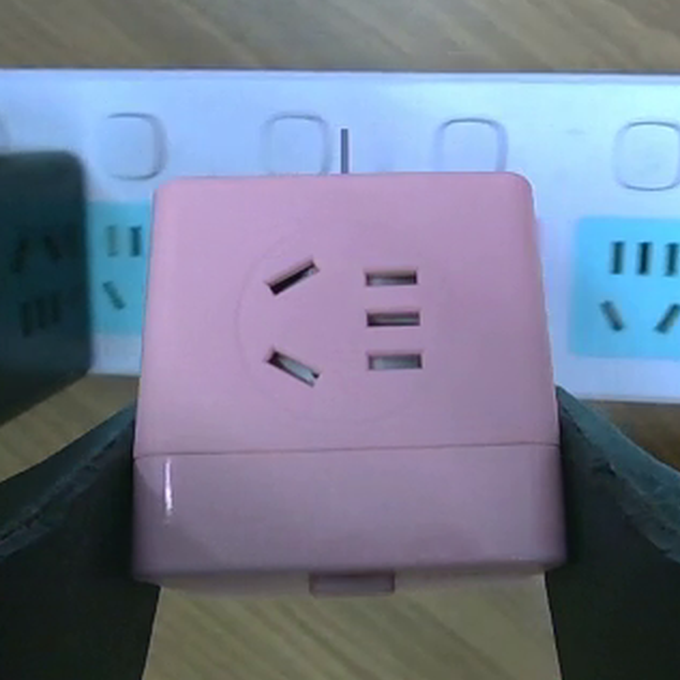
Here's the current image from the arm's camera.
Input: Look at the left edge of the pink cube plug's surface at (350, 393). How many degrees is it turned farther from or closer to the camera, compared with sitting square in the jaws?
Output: closer to the camera by 1 degree
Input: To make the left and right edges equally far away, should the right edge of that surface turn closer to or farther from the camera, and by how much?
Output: turn it farther from the camera by 2 degrees
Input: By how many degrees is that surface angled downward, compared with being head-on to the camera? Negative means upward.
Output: -16
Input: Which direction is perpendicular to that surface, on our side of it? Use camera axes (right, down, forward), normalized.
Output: (-0.05, -0.33, -0.94)
